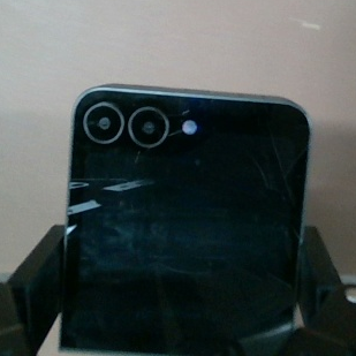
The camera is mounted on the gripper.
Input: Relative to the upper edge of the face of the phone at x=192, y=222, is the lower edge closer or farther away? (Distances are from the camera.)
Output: Farther away
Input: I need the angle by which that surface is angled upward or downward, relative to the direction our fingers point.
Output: Up by 6 degrees
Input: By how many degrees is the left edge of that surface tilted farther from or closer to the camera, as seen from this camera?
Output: Farther by 2 degrees
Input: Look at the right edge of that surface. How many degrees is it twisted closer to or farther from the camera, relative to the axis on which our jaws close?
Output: Farther by 1 degree
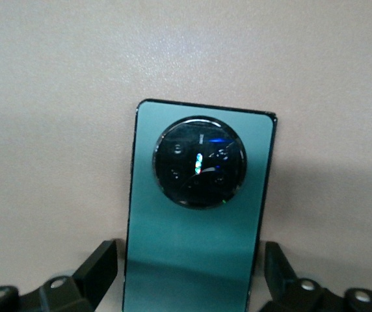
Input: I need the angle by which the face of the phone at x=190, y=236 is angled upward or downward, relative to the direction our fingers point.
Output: Down by 1 degree
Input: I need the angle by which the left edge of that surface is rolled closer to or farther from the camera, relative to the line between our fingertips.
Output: Farther by 3 degrees
